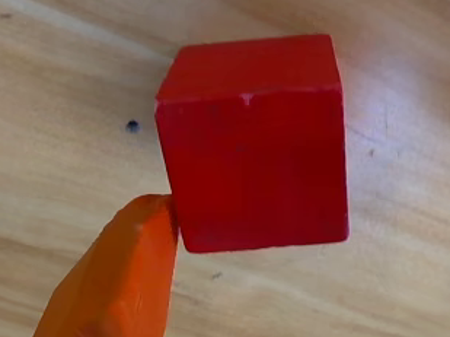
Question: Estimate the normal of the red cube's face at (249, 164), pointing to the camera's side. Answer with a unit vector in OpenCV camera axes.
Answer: x=-0.09, y=0.48, z=-0.87

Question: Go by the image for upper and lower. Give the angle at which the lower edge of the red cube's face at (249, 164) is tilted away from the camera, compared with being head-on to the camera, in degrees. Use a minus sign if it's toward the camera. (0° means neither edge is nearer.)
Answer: 28

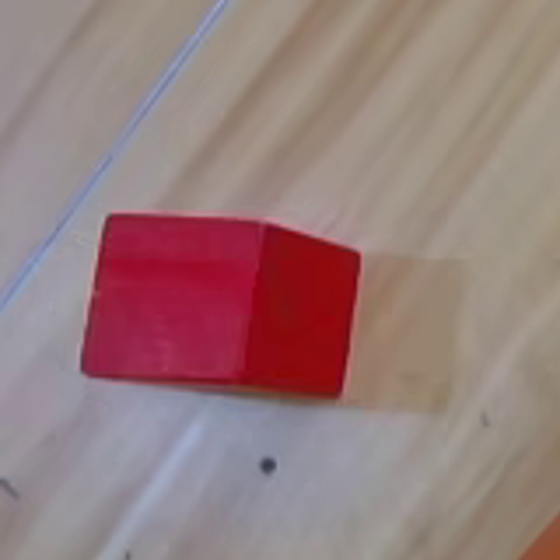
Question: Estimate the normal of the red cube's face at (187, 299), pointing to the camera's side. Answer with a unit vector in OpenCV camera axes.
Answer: x=-0.56, y=-0.17, z=-0.81

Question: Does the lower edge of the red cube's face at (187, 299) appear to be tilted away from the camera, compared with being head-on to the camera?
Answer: no

